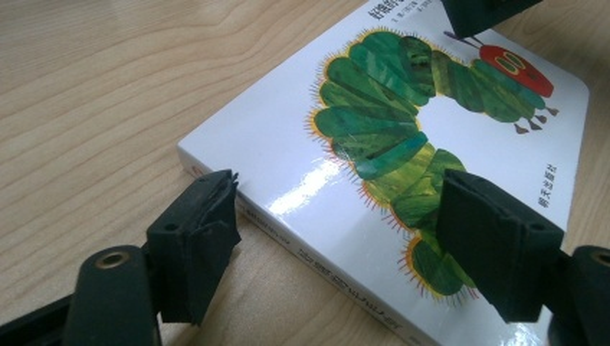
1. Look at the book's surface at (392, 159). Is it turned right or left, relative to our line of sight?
right
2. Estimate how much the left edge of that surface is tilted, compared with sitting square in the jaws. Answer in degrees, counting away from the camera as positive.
-11
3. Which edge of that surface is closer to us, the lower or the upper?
lower
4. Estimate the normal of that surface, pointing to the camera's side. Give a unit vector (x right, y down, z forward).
(0.19, -0.51, -0.84)
